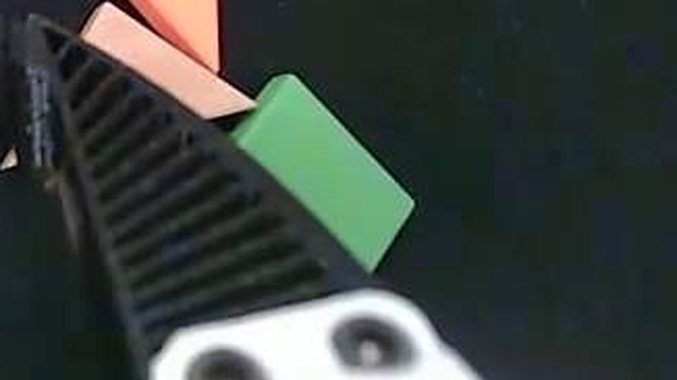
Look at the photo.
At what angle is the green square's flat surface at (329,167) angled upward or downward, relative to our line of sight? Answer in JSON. {"direction": "up", "degrees": 5}
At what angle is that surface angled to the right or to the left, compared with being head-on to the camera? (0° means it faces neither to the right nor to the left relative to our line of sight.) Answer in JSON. {"direction": "right", "degrees": 31}
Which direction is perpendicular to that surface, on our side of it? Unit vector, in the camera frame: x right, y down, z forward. [0.52, -0.05, -0.85]
